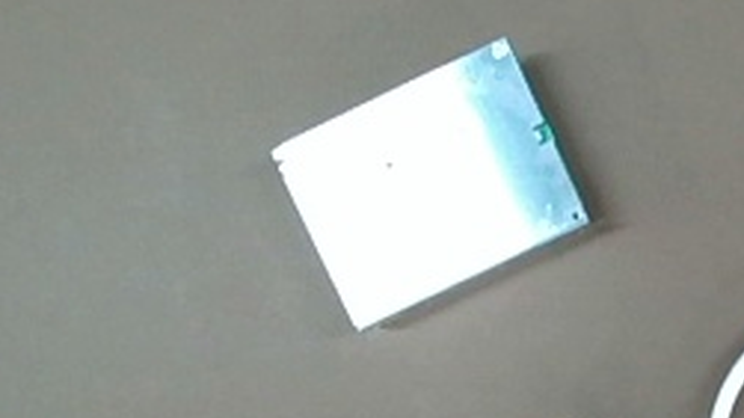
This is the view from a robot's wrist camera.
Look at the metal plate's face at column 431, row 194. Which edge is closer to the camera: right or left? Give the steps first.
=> Normal (right, down, forward): (-0.26, -0.03, -0.97)
Result: the right edge
